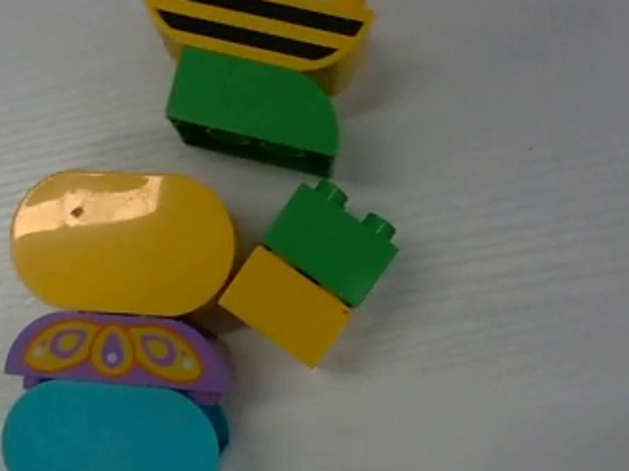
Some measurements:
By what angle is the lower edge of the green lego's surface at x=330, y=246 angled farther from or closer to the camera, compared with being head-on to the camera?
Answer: 6 deg closer.
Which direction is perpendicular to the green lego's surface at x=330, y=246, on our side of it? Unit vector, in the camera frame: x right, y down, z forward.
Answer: (0.01, -0.12, -0.99)
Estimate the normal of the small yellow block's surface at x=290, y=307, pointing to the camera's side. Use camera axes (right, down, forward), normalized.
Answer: (0.01, -0.13, -0.99)
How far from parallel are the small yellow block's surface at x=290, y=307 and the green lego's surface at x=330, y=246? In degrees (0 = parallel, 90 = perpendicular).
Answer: 0 deg.
